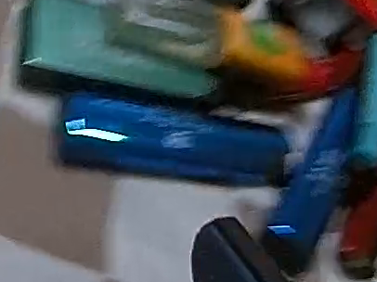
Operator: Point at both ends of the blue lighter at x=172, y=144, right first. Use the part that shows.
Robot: x=286, y=161 and x=57, y=126
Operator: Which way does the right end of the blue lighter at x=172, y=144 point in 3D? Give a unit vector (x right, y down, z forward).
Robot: (0.88, 0.14, 0.46)
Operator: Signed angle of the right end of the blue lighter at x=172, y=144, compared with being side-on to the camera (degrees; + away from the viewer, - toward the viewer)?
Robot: 27
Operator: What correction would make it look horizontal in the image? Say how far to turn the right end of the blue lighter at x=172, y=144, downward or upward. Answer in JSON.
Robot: {"turn": "up", "degrees": 9}
